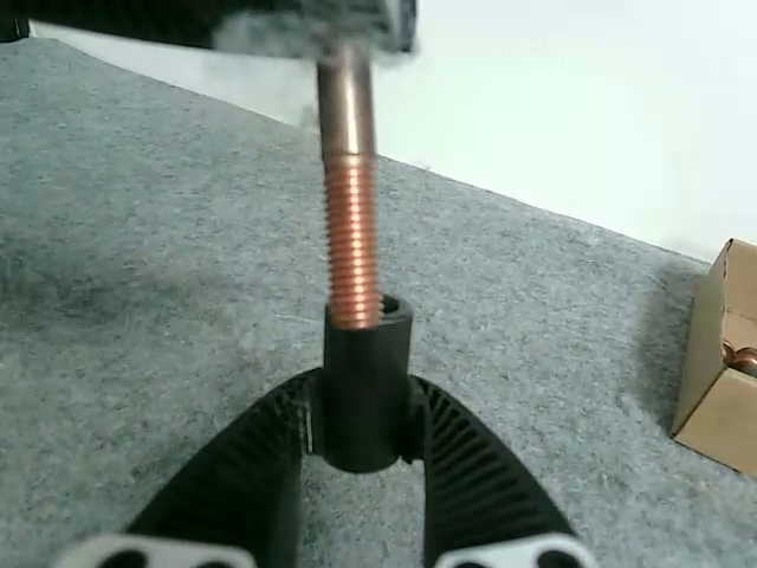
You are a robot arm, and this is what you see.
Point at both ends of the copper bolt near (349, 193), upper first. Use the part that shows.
(343, 43) and (355, 328)
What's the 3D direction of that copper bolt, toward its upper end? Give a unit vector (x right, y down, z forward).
[-0.04, -1.00, 0.01]
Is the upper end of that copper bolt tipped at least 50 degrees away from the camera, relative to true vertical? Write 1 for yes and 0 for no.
0
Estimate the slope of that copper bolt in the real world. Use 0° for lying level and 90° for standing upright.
51 degrees.
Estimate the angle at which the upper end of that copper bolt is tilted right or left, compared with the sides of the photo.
Left by 2 degrees.
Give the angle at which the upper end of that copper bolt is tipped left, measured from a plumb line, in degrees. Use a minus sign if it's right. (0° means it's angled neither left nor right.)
9
